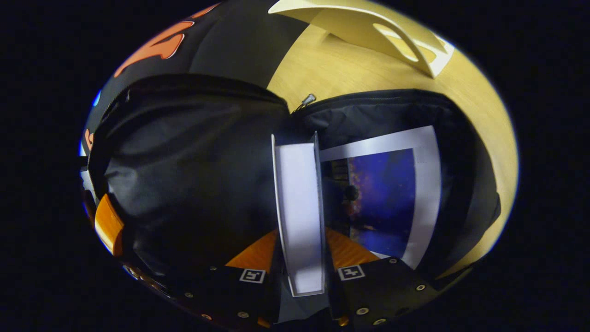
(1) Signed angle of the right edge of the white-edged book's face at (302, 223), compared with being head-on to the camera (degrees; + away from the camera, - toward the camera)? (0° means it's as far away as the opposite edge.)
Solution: 4
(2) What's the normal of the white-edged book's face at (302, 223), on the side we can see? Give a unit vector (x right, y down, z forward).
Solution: (0.03, -0.19, -0.98)
